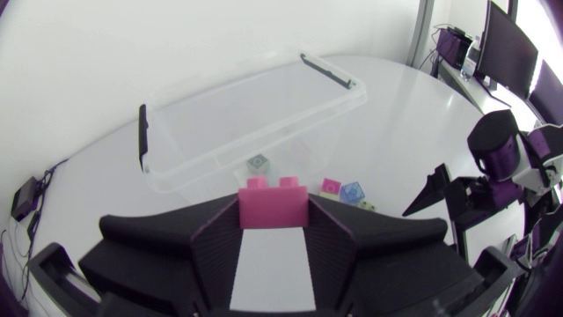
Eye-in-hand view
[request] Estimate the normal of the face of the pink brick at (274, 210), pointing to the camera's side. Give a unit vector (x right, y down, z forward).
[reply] (0.00, -0.08, -1.00)
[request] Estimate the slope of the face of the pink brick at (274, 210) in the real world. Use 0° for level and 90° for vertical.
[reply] 34°
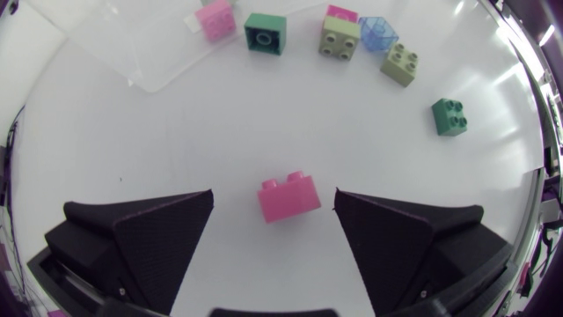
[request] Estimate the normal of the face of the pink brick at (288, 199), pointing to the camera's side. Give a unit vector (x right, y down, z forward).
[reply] (0.03, -0.21, -0.98)
